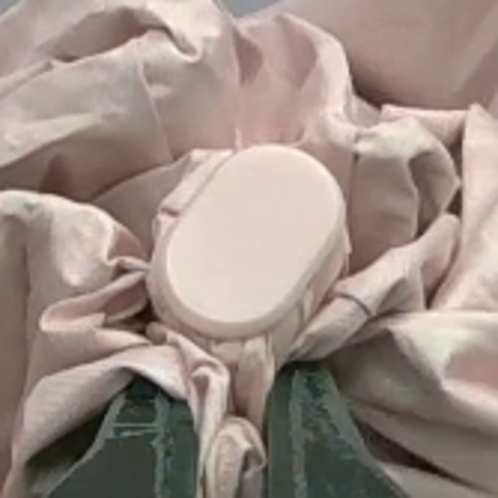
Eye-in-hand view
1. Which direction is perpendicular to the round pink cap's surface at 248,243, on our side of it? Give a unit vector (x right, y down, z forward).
[-0.02, -0.59, -0.80]
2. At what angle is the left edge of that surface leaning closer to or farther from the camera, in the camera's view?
farther by 2°
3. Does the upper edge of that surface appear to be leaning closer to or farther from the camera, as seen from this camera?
farther
